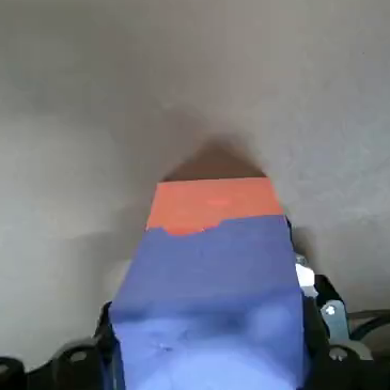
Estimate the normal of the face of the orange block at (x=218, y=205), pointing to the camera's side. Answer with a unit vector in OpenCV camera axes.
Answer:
(-0.07, -0.93, -0.37)
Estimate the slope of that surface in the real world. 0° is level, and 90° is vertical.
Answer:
90 degrees
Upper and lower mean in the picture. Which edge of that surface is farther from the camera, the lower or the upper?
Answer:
upper
